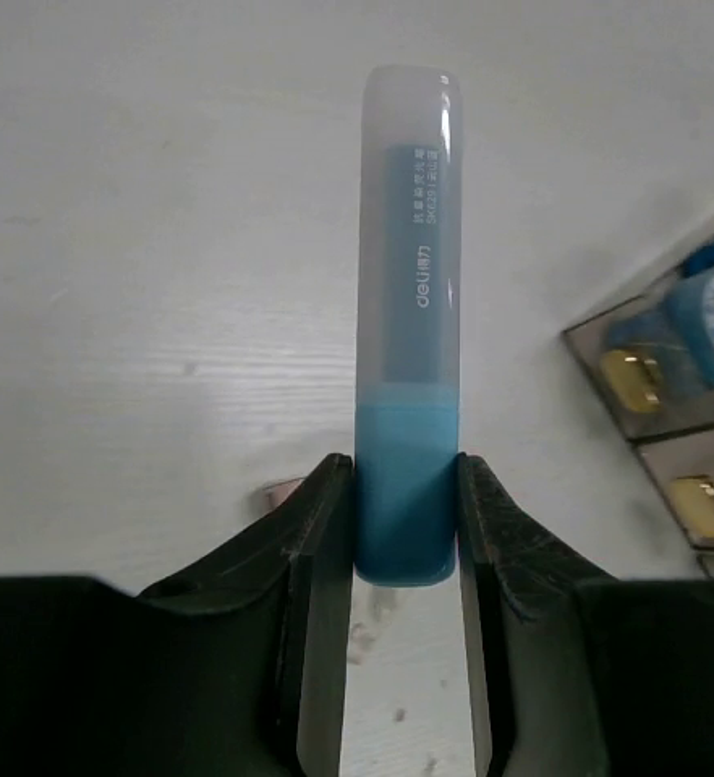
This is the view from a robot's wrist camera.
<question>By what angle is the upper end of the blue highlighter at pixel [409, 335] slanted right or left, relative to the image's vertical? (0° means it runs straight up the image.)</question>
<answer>1° right</answer>
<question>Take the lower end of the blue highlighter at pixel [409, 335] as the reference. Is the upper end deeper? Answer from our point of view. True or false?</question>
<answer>true</answer>
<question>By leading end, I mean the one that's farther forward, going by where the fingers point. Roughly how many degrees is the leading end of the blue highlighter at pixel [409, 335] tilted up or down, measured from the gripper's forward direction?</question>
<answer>33° up</answer>
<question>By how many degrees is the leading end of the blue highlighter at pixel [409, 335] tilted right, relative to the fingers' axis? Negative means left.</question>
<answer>2</answer>
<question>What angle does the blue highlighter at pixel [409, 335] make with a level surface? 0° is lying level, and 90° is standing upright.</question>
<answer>9°</answer>
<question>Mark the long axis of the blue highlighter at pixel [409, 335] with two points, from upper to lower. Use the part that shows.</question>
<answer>[415, 67] and [404, 585]</answer>
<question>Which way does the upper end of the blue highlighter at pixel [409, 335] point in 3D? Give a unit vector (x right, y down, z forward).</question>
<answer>x=0.03, y=-0.99, z=0.11</answer>
